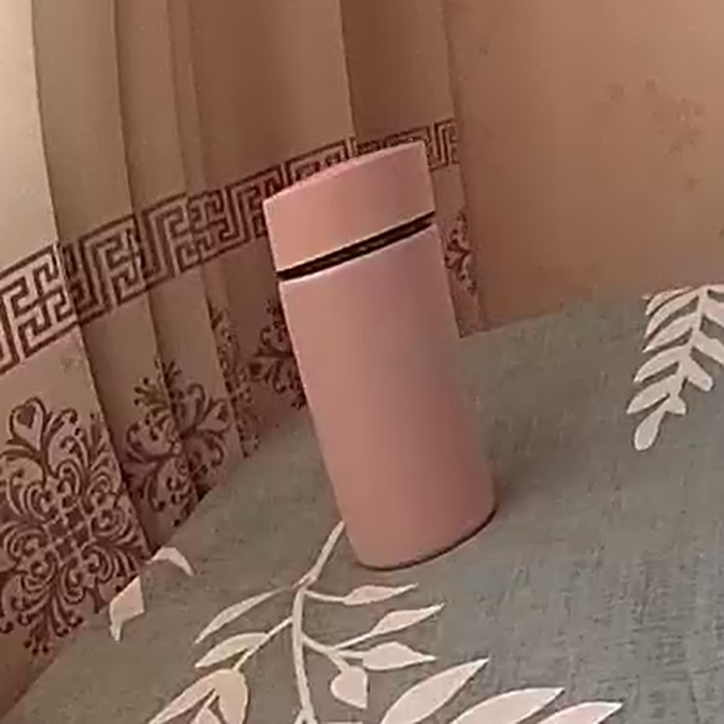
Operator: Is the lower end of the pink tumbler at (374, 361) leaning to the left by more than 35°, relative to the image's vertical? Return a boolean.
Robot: false
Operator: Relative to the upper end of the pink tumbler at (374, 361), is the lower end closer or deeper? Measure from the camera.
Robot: deeper
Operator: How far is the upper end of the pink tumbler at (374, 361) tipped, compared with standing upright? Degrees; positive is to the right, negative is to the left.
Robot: 0
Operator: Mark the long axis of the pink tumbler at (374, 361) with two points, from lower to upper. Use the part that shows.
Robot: (430, 556) and (333, 166)
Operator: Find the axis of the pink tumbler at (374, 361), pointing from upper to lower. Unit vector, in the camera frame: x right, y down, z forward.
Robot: x=0.31, y=0.93, z=0.20
